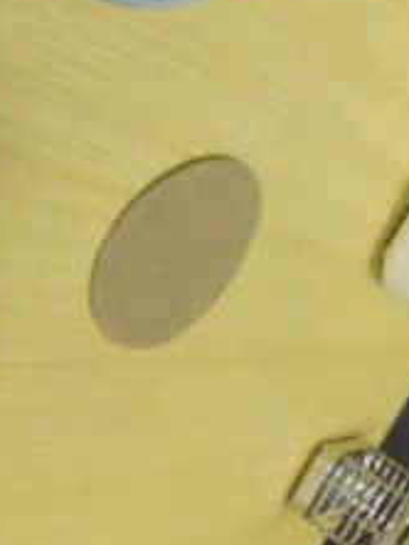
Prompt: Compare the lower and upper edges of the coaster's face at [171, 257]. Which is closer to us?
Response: Upper

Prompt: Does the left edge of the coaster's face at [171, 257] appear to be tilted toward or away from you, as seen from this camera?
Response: Toward

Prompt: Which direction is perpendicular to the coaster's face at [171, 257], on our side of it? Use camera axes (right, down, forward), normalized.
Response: [0.69, 0.46, -0.56]

